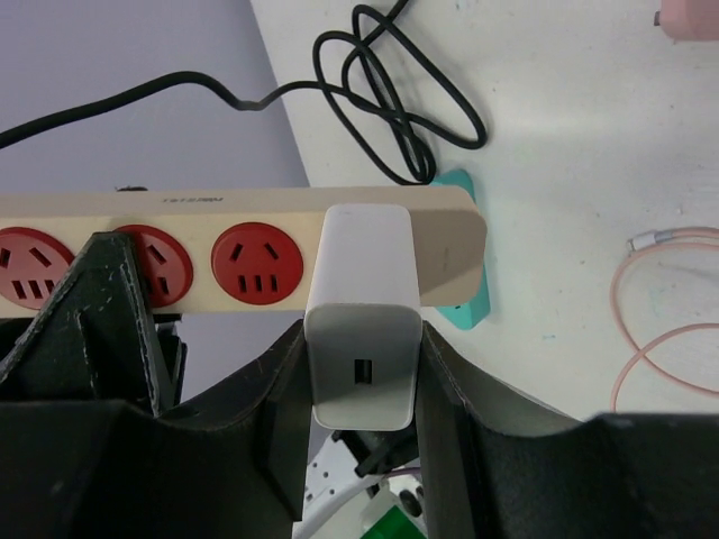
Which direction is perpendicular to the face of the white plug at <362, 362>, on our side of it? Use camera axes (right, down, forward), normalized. (-0.02, 0.50, -0.87)
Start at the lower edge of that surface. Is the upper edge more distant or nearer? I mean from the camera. Nearer.
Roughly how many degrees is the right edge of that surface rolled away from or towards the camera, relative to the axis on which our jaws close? 0°.
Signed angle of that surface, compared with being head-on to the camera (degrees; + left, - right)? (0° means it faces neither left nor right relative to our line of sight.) 1
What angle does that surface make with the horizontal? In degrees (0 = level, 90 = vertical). 55°.
